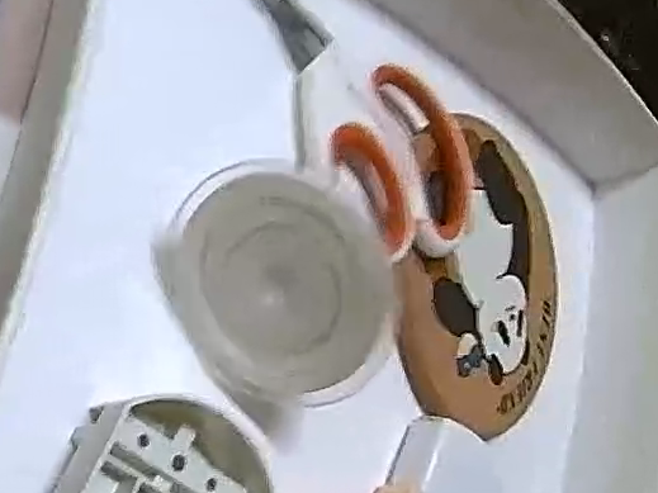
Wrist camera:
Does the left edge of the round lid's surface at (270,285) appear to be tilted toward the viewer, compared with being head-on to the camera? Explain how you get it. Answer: Normal (right, down, forward): (-0.20, 0.47, -0.86)
Result: No
